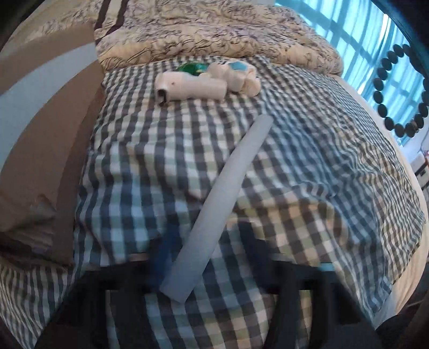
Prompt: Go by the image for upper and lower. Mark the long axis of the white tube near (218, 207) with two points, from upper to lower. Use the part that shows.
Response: (263, 113) and (169, 297)

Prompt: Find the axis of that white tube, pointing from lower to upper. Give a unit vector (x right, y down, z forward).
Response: x=0.42, y=-0.72, z=0.54

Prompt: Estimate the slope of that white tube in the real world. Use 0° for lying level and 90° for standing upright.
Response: 1°.

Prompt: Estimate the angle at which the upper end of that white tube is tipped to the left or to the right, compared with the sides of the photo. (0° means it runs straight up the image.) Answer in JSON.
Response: {"direction": "right", "degrees": 27}

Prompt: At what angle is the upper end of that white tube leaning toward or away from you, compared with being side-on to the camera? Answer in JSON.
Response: {"direction": "away", "degrees": 37}

